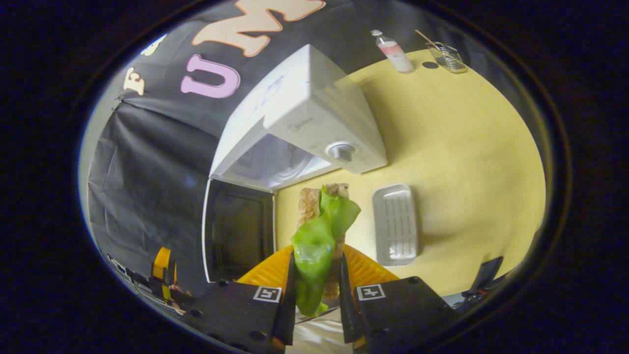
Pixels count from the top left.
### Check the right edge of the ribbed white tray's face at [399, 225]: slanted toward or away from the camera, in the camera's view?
toward

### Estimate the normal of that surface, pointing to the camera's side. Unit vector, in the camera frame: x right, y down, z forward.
x=-0.66, y=-0.24, z=-0.71

